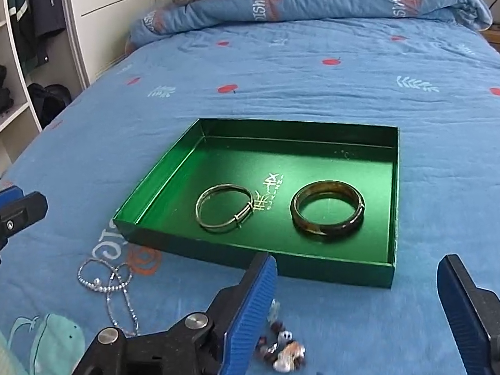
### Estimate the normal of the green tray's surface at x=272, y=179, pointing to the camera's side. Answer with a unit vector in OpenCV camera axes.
x=-0.20, y=-0.75, z=-0.63

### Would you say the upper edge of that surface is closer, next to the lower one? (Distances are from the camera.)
No

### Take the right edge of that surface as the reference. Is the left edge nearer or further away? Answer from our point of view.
Further away

